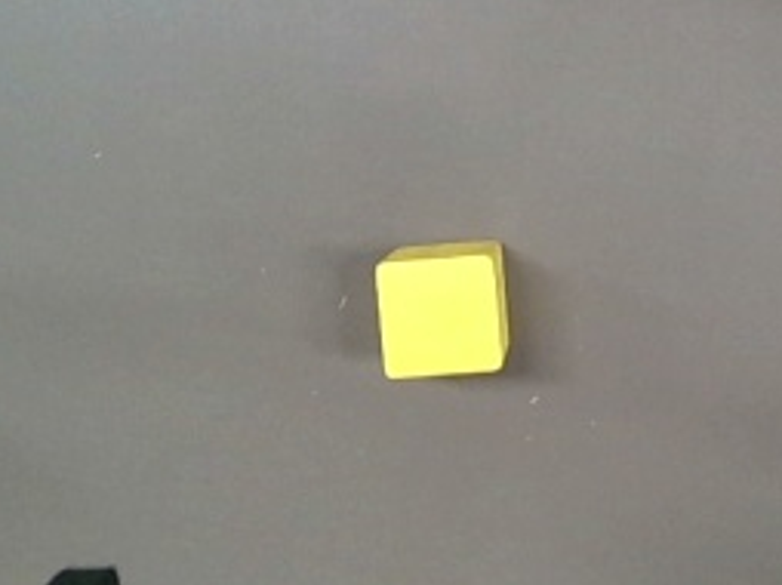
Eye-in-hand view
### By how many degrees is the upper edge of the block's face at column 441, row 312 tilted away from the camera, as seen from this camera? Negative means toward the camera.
-9

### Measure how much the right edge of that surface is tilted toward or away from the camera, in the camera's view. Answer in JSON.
{"direction": "toward", "degrees": 7}

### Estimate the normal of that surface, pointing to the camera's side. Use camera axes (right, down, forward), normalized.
[-0.15, 0.14, -0.98]

